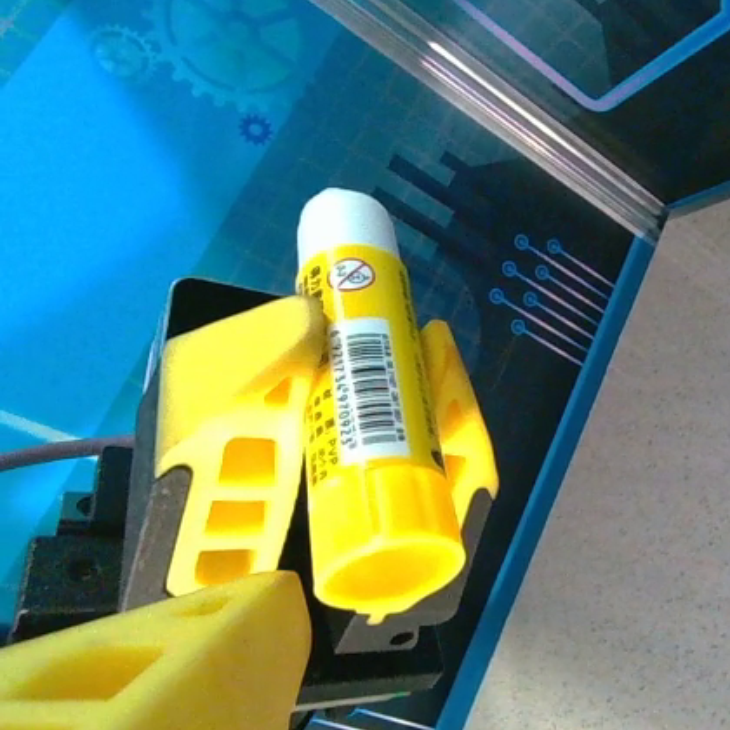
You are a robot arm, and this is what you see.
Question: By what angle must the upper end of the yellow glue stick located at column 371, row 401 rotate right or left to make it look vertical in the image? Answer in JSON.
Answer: {"turn": "right", "degrees": 4}

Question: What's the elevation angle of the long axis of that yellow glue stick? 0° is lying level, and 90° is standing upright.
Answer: 17°

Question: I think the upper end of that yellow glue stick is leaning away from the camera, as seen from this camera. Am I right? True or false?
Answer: True

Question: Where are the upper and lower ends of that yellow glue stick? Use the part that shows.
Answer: column 358, row 188 and column 386, row 619

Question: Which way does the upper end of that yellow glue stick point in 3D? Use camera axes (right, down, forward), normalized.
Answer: (-0.05, -0.78, 0.63)

